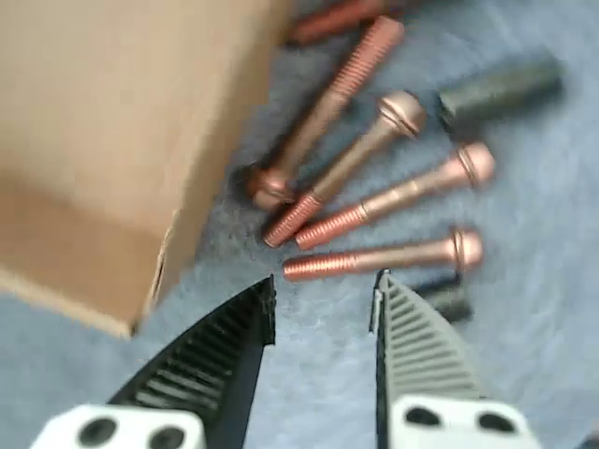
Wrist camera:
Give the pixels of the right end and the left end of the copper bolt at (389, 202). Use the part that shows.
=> (491, 155) and (297, 244)
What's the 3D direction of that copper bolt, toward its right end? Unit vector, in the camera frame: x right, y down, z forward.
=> [0.83, -0.40, -0.38]
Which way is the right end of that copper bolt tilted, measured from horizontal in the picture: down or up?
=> Up
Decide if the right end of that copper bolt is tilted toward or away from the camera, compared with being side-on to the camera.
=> Toward
